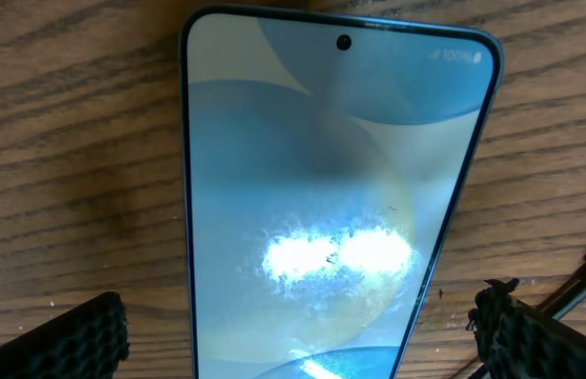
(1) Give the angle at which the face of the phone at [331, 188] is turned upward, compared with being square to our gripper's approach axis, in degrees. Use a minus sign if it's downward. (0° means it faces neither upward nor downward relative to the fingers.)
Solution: -1
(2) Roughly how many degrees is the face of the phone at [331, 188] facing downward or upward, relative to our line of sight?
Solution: down by 27°
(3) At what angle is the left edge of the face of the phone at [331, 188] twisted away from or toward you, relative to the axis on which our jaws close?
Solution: 0°
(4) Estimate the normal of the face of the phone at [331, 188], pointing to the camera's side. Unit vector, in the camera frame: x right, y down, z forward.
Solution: [-0.01, 0.45, -0.89]
